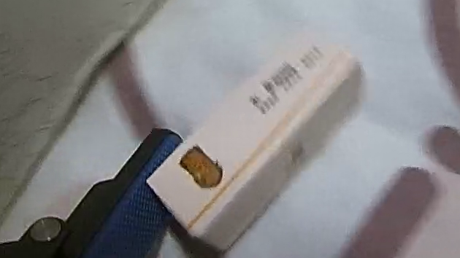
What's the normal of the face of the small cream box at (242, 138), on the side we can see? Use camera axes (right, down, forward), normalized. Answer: (-0.23, -0.36, -0.90)
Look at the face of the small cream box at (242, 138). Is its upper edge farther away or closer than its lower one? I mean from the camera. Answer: Farther away.
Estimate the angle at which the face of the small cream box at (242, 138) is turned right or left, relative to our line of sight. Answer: Left by 13 deg.
